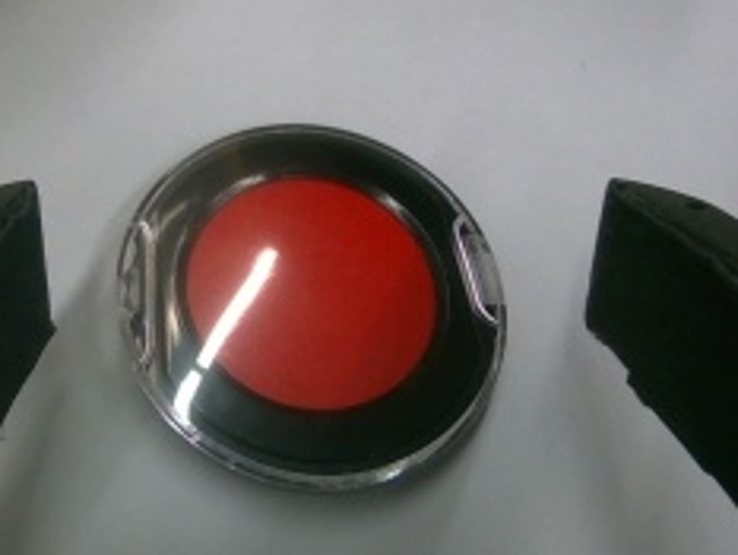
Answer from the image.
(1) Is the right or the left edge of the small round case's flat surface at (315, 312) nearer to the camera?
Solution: left
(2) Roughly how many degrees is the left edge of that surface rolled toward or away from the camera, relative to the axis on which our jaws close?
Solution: 5° toward
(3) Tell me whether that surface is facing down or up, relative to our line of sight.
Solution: up
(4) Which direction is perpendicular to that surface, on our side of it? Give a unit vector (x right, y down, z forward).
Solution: (0.24, -0.38, -0.89)
